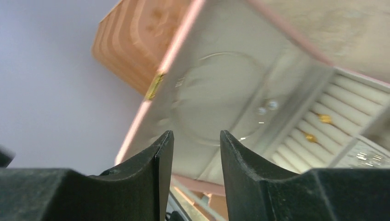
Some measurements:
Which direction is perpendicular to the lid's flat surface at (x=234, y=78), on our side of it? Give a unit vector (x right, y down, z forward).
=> x=0.23, y=0.45, z=-0.86
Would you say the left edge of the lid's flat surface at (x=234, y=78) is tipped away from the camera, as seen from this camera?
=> No
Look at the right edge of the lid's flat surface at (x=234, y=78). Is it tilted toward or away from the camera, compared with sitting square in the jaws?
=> Away from the camera
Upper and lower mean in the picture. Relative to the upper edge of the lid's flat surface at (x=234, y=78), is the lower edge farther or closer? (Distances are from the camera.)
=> Farther
